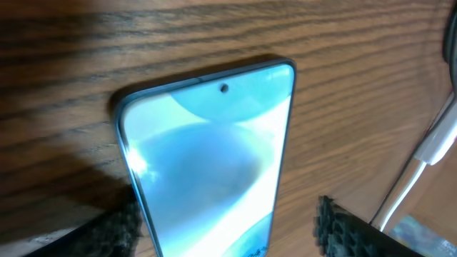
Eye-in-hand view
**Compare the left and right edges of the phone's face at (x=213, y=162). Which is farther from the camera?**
Right

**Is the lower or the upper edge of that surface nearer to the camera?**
Upper

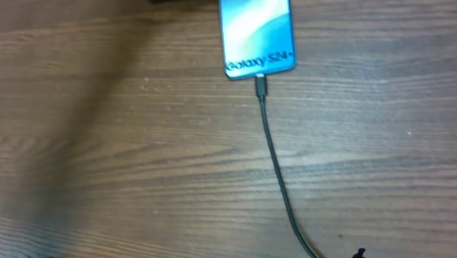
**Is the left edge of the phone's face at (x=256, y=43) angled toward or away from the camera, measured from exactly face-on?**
Away

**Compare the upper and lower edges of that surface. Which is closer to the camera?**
Lower

